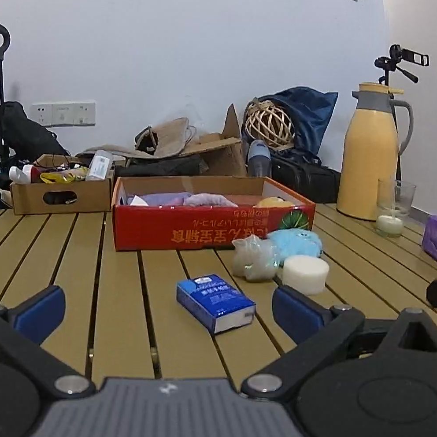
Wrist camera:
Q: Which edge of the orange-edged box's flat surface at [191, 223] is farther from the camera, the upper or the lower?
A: Lower
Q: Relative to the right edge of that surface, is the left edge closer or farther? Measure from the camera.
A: Closer
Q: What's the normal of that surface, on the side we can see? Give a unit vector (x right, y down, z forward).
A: (0.23, 0.35, -0.91)
